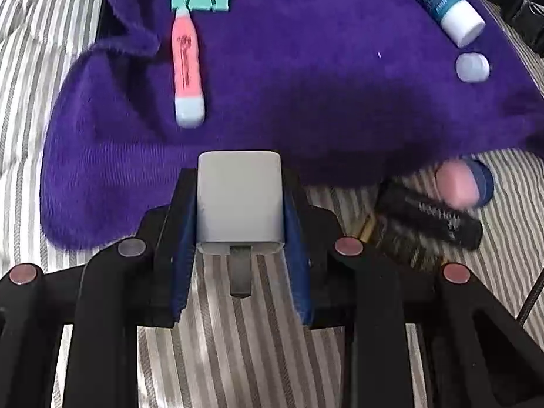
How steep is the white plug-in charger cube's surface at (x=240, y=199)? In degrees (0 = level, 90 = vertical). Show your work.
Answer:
Normal (right, down, forward): x=0.11, y=-0.16, z=-0.98
Up: x=0.21, y=-0.29, z=-0.93
Result: 10°
